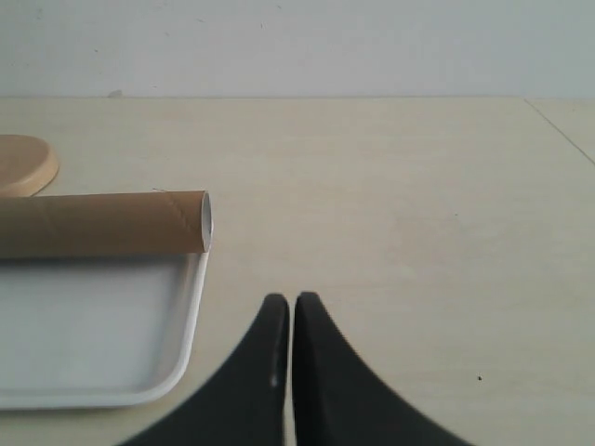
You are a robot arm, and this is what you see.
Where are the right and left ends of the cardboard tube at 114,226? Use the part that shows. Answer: 211,223 and 0,229
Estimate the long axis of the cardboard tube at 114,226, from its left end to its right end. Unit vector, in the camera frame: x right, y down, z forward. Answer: (1.00, -0.03, 0.03)
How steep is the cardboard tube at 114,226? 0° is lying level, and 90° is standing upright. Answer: 1 deg
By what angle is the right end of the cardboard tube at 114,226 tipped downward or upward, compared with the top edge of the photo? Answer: up by 2 deg
